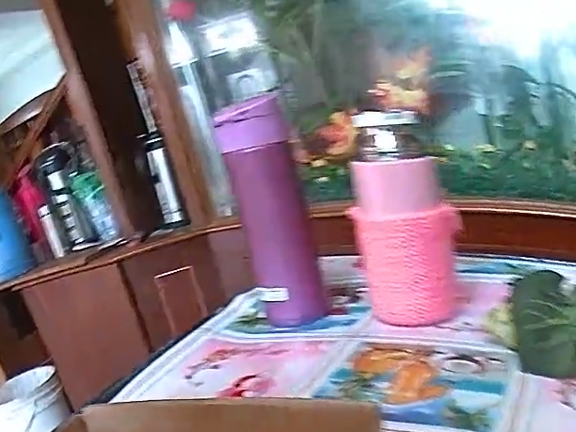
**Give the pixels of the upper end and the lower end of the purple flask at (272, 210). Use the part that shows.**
(242, 98) and (298, 325)

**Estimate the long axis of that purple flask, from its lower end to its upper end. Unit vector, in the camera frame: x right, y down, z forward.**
[-0.20, -0.97, -0.12]

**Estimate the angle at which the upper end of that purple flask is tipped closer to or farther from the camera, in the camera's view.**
7 degrees closer.

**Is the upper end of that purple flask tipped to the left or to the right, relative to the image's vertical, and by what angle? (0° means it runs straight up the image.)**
14 degrees left.

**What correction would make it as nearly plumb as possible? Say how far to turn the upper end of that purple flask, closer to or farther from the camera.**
Turn it 1 degree closer to the camera.

